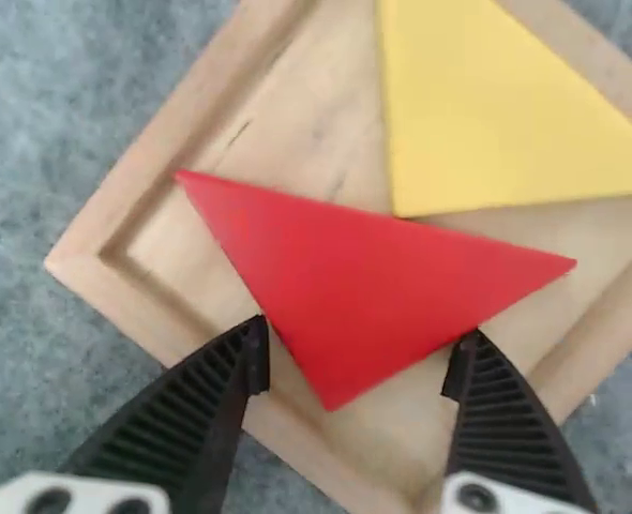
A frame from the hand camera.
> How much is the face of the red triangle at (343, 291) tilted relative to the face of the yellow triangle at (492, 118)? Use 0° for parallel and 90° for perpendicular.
4 degrees
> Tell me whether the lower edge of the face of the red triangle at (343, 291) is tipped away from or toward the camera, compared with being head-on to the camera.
away
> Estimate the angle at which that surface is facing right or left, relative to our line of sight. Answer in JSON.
{"direction": "left", "degrees": 2}
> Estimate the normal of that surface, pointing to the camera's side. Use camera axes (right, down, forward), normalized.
x=-0.08, y=0.11, z=-0.99
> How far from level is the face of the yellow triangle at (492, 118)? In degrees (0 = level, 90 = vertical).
2 degrees
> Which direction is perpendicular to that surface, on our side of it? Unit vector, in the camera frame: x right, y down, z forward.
x=-0.02, y=0.10, z=-1.00
